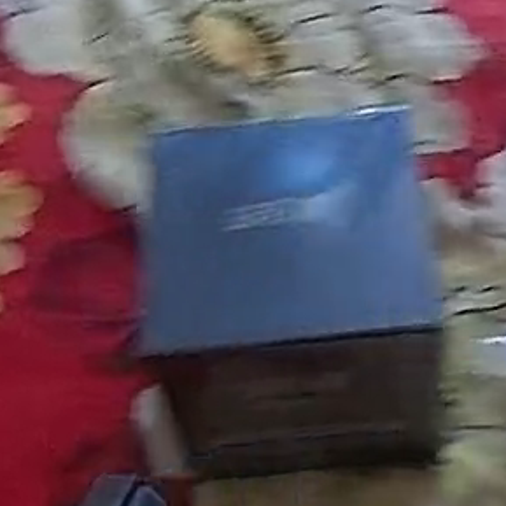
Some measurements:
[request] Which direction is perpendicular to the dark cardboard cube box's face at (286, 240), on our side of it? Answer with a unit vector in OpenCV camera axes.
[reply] [-0.11, -0.57, -0.82]
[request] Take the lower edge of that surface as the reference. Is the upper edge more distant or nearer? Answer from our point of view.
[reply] More distant.
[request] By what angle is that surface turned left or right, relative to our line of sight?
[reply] 6 degrees left.
